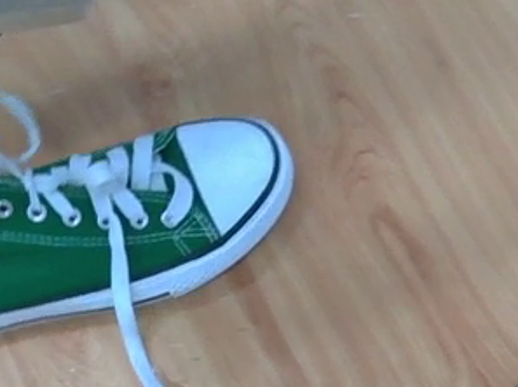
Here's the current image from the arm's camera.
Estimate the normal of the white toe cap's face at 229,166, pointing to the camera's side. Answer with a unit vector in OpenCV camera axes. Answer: (0.18, -0.41, -0.90)
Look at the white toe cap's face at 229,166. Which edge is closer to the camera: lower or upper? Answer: Lower.
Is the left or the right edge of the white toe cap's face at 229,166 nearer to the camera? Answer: Left.
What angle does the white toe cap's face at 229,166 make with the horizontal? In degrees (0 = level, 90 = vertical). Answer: 9 deg.
